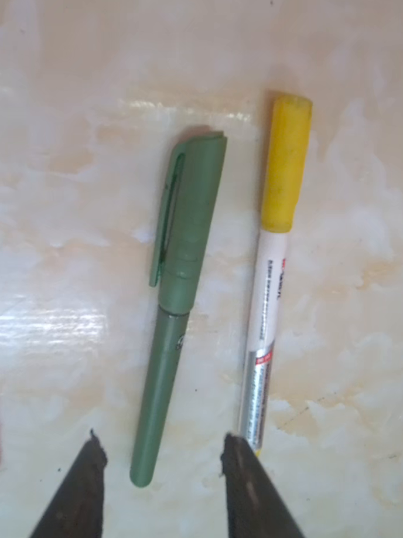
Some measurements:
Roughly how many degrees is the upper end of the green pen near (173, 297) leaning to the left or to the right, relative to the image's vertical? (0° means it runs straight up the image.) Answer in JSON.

{"direction": "right", "degrees": 9}

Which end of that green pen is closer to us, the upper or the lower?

Upper

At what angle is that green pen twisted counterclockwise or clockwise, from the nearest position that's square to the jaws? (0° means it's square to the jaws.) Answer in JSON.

{"direction": "CW", "degrees": 8}

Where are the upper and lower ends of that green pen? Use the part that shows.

(201, 128) and (143, 487)

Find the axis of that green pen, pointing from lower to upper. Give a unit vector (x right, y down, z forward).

x=0.18, y=-0.90, z=-0.39

